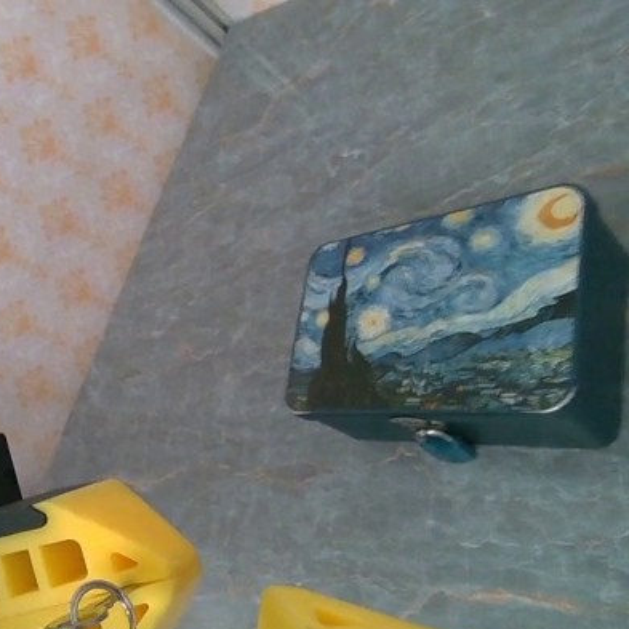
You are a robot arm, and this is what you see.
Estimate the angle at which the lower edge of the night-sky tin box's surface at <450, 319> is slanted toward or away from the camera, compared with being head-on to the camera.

toward by 25°

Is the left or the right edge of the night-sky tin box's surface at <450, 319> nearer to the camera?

right

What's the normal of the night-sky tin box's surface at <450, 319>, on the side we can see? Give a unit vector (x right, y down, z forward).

x=-0.58, y=-0.38, z=-0.72

